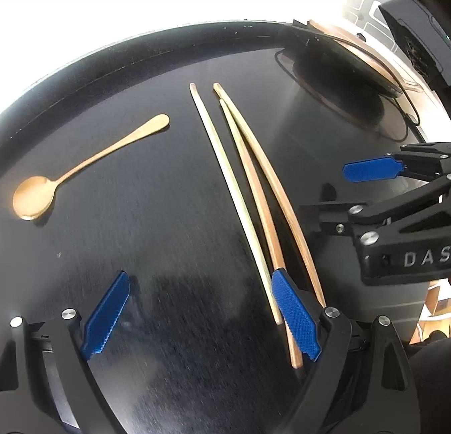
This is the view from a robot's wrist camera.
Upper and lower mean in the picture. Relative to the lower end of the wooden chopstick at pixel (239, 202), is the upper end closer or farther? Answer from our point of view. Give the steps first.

Ends: upper (189, 84); lower (278, 324)
Axis, lower to upper (right, down, forward): [-0.30, -0.90, 0.31]
Result: Farther.

